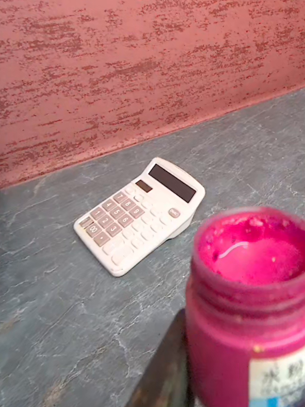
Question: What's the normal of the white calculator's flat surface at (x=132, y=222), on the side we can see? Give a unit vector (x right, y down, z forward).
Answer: x=-0.28, y=-0.69, z=-0.66

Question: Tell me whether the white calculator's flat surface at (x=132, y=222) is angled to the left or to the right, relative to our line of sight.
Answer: left

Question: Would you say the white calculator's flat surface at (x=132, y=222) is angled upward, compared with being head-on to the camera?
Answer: yes

